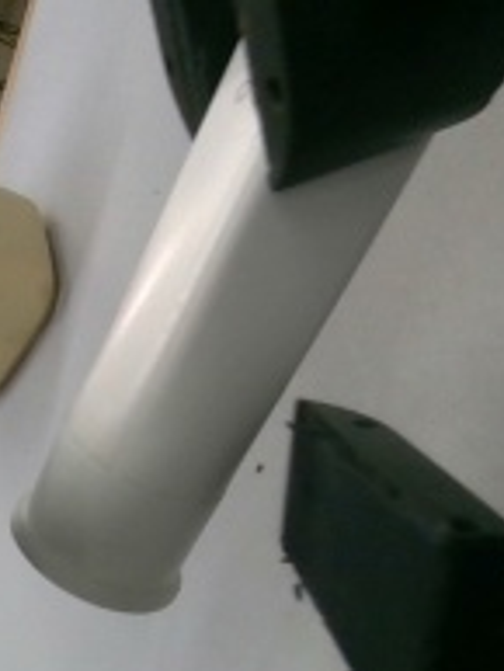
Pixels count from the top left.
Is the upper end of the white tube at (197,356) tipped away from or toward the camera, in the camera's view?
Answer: Toward
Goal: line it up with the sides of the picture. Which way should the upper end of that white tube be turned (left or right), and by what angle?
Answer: Turn it left by 26 degrees
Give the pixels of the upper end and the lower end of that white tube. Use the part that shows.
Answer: (328,86) and (80,597)
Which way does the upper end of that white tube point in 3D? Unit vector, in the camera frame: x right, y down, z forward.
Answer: x=0.43, y=-0.89, z=-0.14
